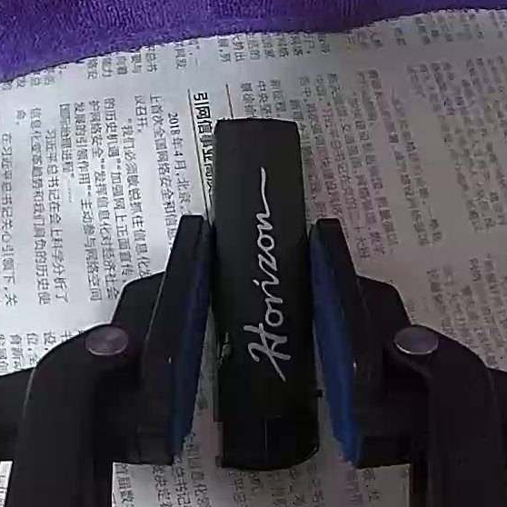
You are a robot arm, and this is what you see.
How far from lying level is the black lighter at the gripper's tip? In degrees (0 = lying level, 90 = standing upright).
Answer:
3°
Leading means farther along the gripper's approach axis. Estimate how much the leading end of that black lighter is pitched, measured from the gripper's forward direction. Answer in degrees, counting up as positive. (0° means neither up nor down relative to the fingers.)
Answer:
43
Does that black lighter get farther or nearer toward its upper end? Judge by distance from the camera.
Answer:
farther
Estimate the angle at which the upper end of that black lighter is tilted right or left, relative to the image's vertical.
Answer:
left by 4°
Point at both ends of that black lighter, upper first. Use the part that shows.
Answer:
(250,118) and (275,470)
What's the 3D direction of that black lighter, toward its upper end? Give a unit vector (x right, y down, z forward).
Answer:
x=-0.06, y=-0.96, z=0.27
